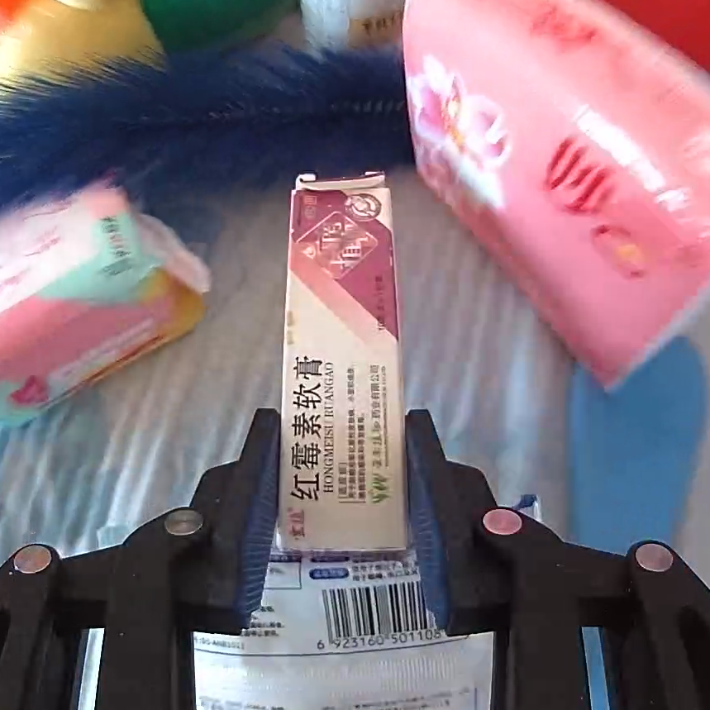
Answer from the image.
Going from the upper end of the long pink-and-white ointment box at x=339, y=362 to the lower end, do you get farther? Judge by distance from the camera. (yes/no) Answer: No
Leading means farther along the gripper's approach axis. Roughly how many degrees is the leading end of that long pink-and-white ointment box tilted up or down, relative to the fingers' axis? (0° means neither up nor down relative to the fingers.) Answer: 52° up
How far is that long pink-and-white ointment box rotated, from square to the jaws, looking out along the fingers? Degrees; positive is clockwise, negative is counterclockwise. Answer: 0
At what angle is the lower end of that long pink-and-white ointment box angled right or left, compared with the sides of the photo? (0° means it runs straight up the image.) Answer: 0°
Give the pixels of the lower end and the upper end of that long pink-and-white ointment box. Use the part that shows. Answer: x=338, y=551 and x=340, y=173
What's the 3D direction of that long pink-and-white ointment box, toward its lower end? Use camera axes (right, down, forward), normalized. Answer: (0.01, 0.96, -0.28)
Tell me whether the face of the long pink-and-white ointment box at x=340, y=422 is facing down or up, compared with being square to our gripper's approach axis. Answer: Up
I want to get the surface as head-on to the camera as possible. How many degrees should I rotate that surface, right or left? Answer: Turn it 1° right
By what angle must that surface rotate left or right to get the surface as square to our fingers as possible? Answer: Turn it 2° right
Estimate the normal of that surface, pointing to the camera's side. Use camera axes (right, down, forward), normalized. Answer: (0.01, -0.26, -0.97)
